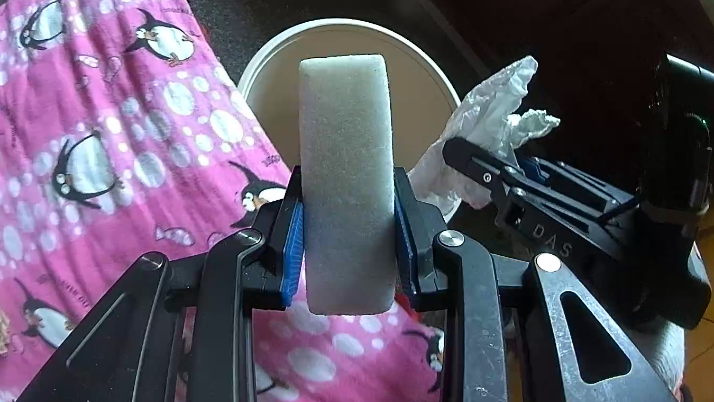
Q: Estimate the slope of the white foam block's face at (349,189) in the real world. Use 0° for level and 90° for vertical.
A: 21 degrees
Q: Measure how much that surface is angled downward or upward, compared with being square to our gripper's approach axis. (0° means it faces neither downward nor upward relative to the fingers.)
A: 27 degrees upward
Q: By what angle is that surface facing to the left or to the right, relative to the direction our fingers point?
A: 1 degree to the left
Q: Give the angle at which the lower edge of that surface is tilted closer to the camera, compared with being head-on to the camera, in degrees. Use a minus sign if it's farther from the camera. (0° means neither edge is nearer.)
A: -4
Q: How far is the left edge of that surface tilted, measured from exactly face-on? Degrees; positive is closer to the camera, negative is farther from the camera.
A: 0
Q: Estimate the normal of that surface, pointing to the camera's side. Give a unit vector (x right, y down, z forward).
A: (0.02, 0.10, -0.99)
